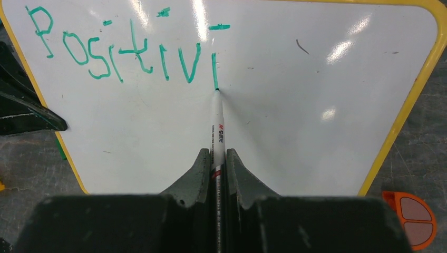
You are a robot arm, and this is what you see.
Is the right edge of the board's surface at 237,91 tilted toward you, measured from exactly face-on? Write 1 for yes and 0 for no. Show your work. Normal (right, down, forward): x=-0.26, y=0.49, z=-0.83
Result: 1
